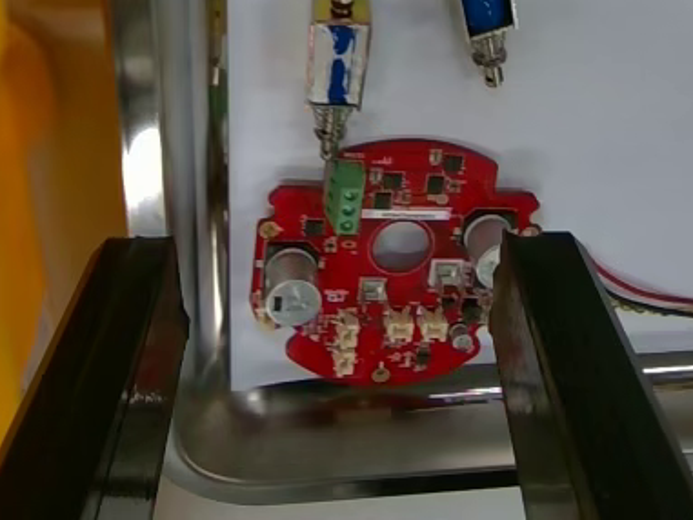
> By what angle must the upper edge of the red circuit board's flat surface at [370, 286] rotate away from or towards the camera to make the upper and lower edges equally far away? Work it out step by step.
Normal (right, down, forward): x=0.13, y=0.62, z=-0.78
Result: turn it away from the camera by 40°
